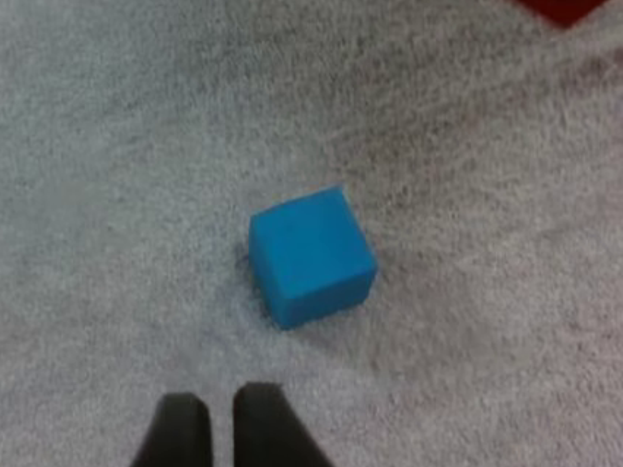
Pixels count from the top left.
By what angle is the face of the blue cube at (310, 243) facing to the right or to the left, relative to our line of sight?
Left by 4°
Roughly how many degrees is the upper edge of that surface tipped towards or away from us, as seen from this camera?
Away by 19°
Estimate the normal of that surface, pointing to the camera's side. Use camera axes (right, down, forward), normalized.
(-0.07, -0.33, -0.94)
